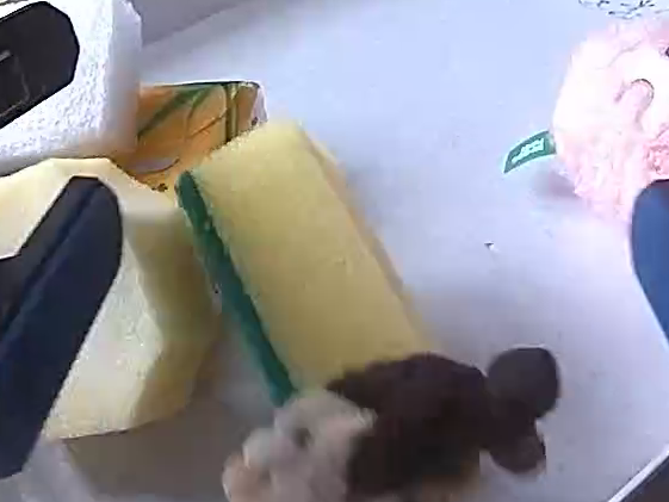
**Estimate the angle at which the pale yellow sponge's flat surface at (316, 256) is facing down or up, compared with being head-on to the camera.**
18 degrees up

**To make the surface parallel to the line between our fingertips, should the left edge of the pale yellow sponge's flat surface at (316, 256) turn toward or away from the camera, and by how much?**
turn it 1 degree toward the camera

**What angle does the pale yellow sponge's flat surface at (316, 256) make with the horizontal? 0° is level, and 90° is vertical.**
21 degrees

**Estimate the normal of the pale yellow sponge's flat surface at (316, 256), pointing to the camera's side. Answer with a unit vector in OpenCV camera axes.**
[-0.06, -0.32, -0.94]

